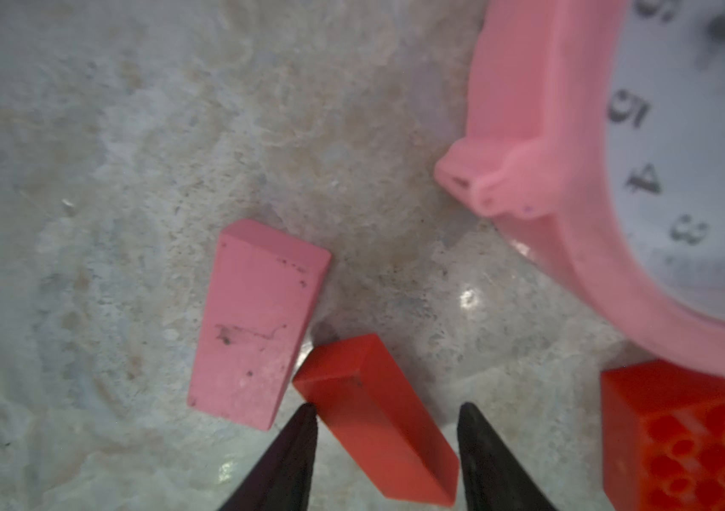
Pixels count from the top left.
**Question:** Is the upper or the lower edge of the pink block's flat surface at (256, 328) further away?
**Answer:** The lower edge

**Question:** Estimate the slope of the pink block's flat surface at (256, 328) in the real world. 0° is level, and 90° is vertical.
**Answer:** 4°

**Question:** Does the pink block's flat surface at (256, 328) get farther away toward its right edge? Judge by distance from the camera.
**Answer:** No

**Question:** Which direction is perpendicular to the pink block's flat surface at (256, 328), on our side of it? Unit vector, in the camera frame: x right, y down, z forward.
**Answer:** [-0.17, 0.33, -0.93]

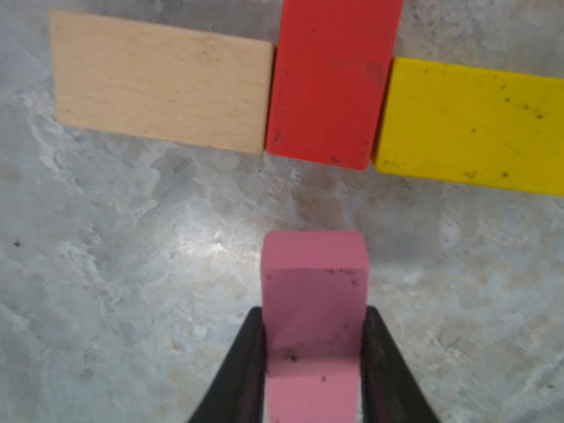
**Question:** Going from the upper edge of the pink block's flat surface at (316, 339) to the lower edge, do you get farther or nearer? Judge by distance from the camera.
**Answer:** Farther

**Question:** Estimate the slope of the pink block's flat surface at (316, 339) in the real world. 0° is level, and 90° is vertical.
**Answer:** 2°

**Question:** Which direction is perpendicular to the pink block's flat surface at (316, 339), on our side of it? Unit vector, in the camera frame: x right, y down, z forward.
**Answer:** [-0.08, 0.42, -0.90]

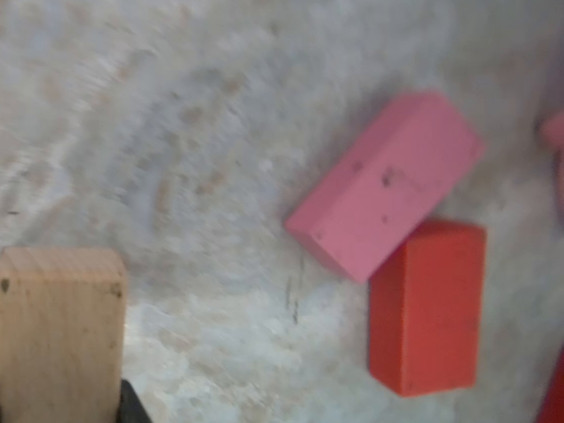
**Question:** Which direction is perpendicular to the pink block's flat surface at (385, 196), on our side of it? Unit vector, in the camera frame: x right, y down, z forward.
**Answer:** [0.52, 0.14, -0.84]

